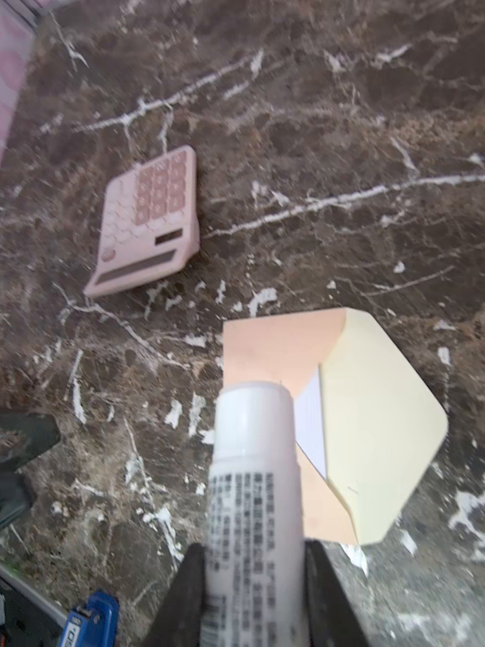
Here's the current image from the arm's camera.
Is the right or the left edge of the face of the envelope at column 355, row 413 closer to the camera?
right

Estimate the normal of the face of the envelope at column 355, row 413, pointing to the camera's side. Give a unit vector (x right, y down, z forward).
[-0.46, -0.16, -0.87]

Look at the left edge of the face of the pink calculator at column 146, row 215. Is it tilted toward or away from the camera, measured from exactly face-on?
away

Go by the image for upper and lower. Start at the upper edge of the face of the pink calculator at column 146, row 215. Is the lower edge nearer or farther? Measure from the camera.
nearer

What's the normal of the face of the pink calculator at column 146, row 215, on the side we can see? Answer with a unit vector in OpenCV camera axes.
[-0.45, -0.30, -0.84]

